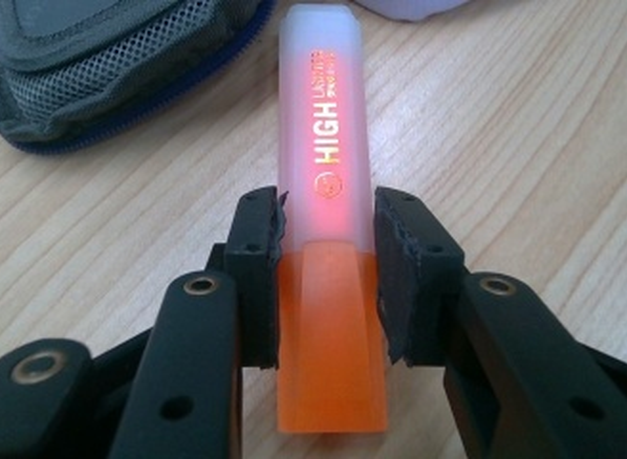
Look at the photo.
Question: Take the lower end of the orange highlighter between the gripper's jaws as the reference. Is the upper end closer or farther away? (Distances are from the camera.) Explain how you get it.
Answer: Ends: upper (313,3); lower (336,431)
Axis, lower to upper (right, down, forward): (-0.04, -0.94, 0.33)
Result: farther away

